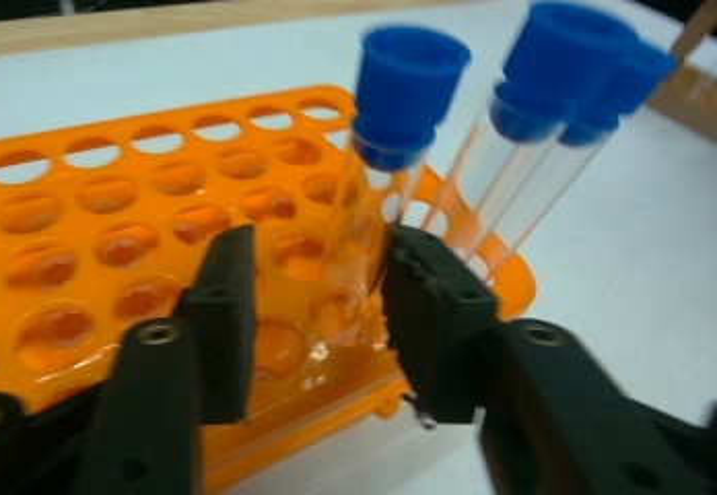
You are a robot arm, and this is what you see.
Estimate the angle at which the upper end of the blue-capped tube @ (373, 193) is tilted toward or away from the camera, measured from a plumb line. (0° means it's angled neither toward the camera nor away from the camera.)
toward the camera by 5 degrees
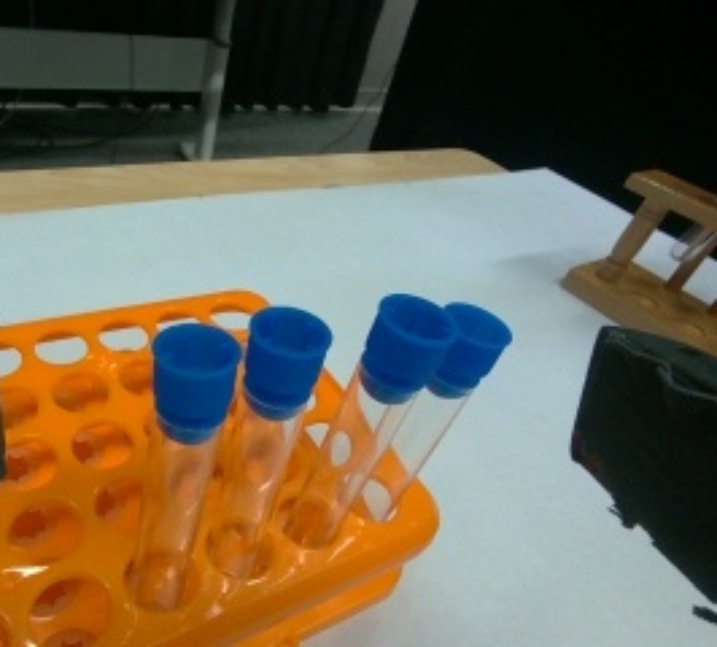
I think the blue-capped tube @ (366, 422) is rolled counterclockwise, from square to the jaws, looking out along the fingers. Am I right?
no
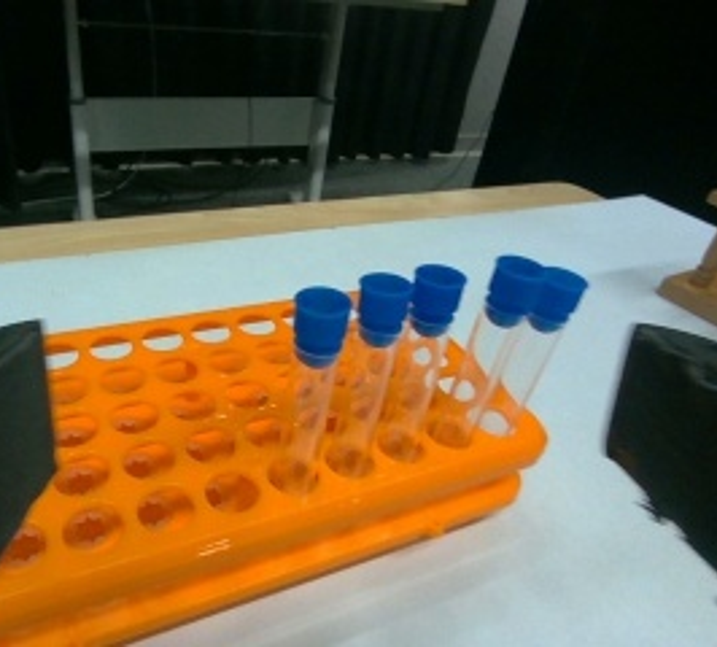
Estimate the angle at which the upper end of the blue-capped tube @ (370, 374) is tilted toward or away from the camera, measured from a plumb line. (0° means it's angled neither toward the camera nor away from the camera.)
toward the camera by 2 degrees
